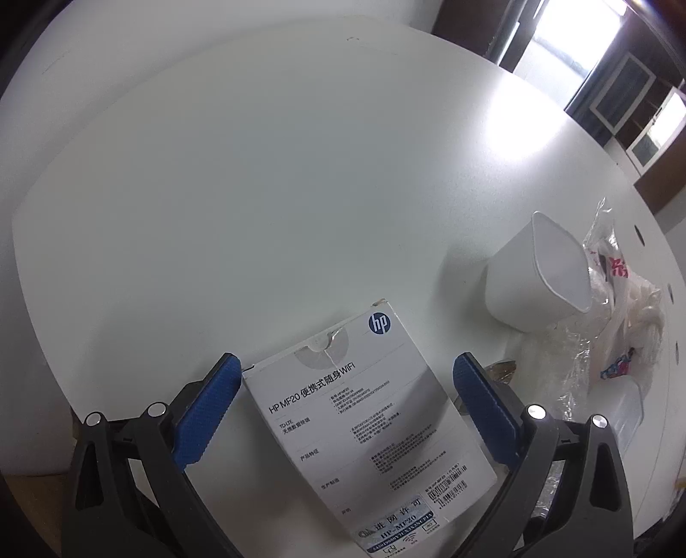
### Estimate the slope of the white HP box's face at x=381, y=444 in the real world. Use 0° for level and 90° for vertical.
1 deg

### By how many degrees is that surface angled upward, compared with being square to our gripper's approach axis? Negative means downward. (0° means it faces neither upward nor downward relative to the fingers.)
39

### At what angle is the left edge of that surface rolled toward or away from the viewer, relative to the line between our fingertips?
7 deg toward

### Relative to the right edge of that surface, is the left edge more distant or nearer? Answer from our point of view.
Nearer

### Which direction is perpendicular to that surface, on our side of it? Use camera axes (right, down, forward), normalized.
(0.12, -0.41, -0.90)

